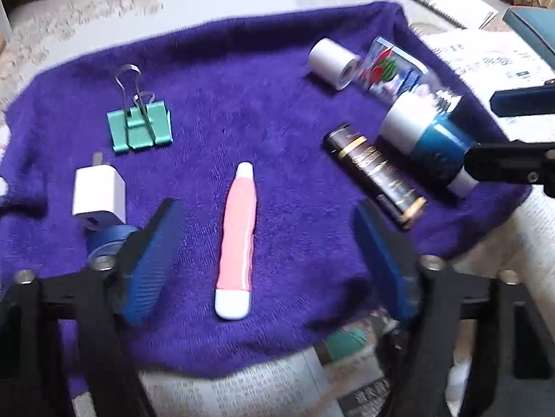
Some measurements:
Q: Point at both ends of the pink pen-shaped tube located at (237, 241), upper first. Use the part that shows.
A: (245, 162) and (231, 320)
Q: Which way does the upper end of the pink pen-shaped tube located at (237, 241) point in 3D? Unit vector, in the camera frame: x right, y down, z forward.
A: x=0.02, y=-0.90, z=0.45
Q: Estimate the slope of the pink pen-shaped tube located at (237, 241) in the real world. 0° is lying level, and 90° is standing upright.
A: 3°.
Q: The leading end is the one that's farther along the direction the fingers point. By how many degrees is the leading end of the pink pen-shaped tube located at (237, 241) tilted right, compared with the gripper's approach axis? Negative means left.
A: 3
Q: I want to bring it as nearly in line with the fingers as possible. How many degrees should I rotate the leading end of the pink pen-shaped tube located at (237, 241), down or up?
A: Turn it down by 33°.
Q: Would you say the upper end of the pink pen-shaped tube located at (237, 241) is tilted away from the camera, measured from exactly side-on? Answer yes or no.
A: Yes.
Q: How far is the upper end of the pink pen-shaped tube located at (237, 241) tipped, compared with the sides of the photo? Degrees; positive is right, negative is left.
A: 5
